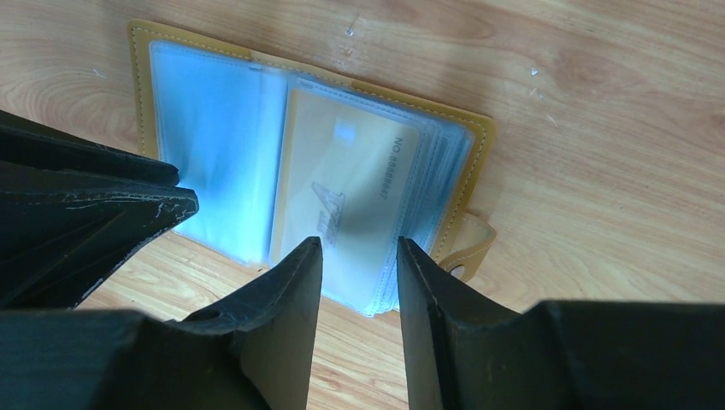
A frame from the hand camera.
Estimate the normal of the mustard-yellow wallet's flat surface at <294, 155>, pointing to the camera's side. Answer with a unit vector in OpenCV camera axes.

[-0.34, 0.37, -0.86]

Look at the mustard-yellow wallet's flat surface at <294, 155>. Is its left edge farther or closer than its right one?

Farther.

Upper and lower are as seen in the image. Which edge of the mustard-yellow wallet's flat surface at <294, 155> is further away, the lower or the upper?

The lower edge.

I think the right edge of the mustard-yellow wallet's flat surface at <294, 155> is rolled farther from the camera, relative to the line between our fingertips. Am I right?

Nope.

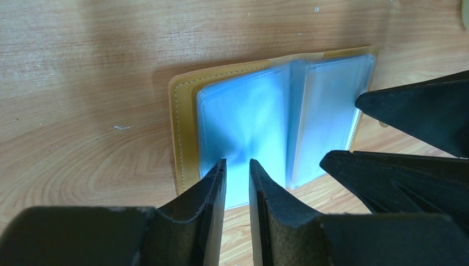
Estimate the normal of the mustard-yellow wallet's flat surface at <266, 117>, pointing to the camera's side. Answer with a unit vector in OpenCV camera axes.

[0.42, 0.42, -0.80]

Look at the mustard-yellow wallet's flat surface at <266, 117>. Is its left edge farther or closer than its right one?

Closer.

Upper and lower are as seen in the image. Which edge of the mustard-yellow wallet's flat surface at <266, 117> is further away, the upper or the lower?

The lower edge.

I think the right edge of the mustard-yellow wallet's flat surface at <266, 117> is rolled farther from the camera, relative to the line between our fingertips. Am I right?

Yep.

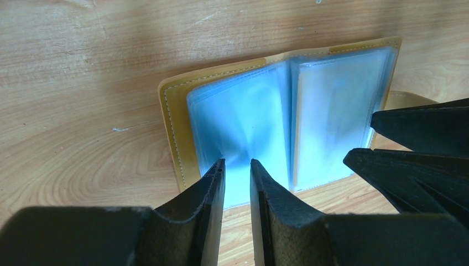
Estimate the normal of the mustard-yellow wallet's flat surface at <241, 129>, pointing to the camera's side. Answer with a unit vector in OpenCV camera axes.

[0.30, 0.45, -0.84]

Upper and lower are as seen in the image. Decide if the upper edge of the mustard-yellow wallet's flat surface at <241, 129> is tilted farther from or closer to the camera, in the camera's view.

Closer to the camera.

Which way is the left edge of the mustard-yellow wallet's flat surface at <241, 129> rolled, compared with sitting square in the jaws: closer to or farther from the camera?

Closer to the camera.

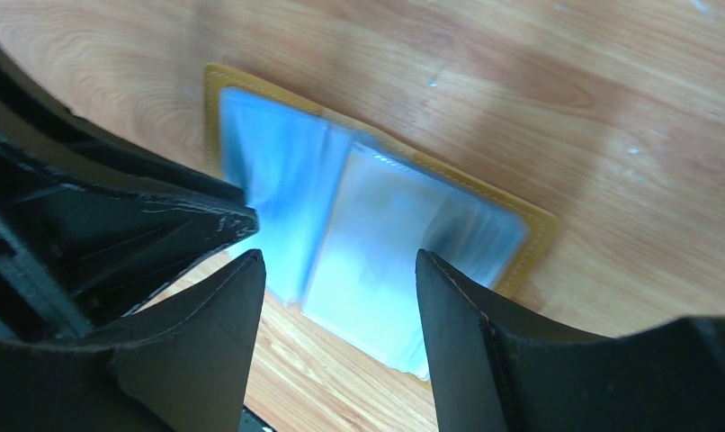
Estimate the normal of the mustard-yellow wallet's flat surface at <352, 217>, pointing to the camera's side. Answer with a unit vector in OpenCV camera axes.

[-0.39, 0.32, -0.86]

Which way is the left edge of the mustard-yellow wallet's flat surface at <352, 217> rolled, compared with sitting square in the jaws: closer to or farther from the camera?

Farther from the camera.

